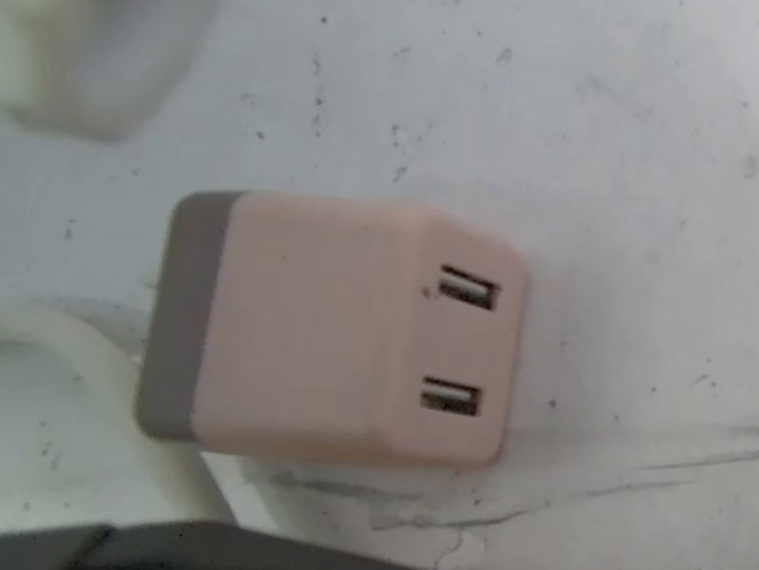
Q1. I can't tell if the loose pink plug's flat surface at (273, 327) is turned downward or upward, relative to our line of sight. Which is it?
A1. upward

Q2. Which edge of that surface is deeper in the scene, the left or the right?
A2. the left edge

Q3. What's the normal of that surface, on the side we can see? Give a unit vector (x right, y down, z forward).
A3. (-0.66, -0.22, -0.72)

